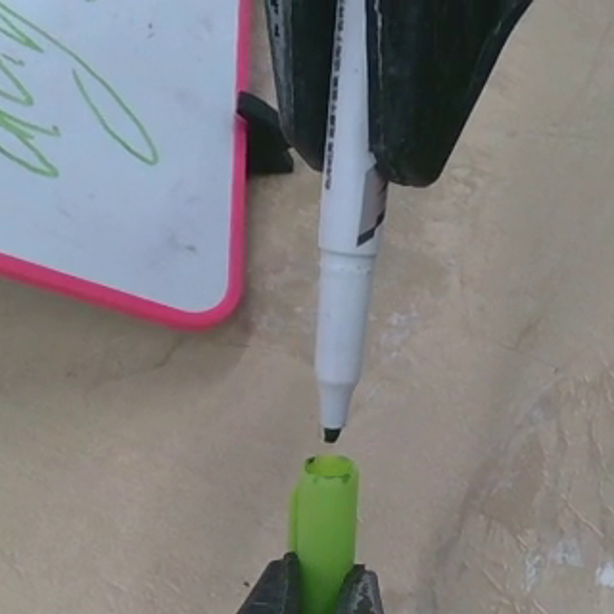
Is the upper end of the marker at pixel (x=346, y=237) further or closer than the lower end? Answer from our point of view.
Closer
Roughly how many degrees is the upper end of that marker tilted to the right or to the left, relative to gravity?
To the right by 7°
